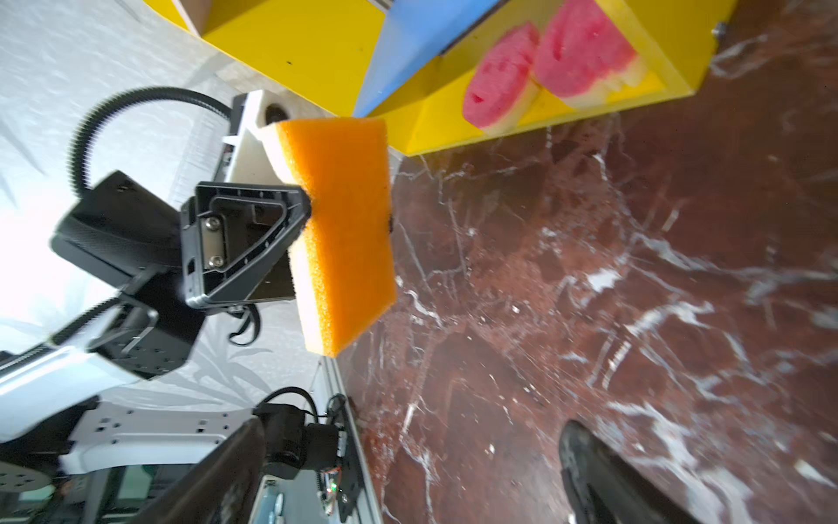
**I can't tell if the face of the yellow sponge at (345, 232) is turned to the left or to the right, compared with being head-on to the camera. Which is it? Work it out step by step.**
Normal (right, down, forward): (0.80, 0.11, -0.59)
Result: to the right

